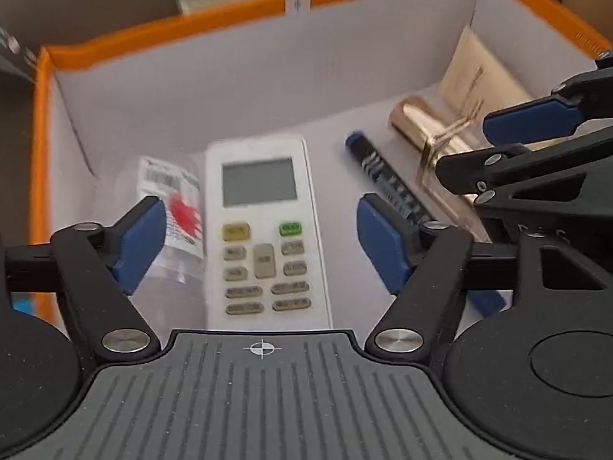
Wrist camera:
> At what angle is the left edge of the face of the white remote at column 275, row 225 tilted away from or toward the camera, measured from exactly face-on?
away by 3°
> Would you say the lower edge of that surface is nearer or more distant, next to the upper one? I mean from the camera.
nearer
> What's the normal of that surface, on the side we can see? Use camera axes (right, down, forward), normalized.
(0.00, -0.44, -0.90)
